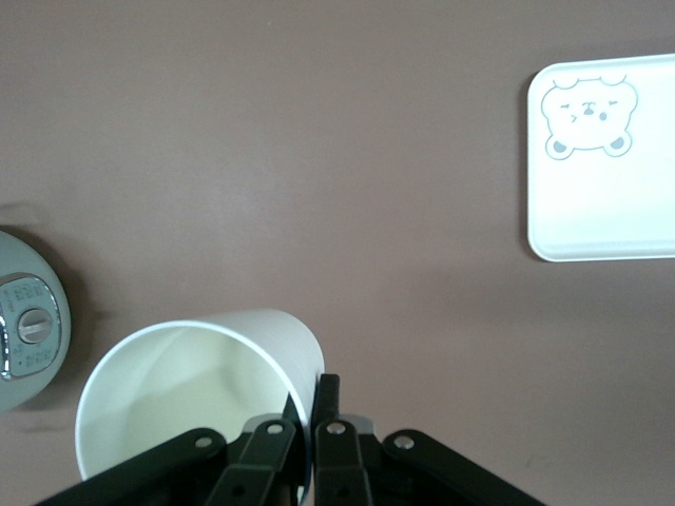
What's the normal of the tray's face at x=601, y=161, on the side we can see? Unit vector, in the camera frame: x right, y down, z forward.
[-0.11, 0.09, -0.99]
